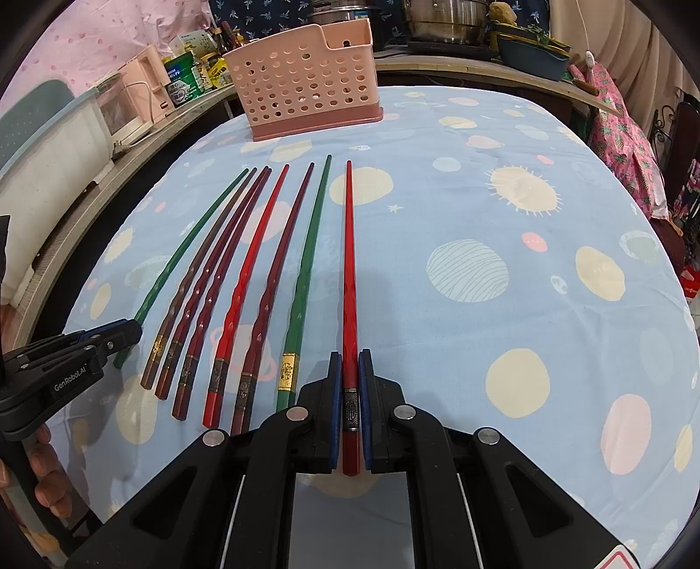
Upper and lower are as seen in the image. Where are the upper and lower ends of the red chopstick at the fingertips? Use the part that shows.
column 348, row 160 and column 351, row 475
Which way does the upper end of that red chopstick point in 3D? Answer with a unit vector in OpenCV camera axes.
(-0.01, -0.79, 0.62)
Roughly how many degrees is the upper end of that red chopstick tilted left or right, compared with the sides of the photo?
left by 1 degree
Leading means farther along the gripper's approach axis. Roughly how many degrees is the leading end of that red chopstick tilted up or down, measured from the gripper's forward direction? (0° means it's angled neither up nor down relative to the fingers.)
up by 39 degrees
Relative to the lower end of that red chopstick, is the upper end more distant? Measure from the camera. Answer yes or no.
yes
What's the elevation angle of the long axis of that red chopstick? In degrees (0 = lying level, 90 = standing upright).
2 degrees
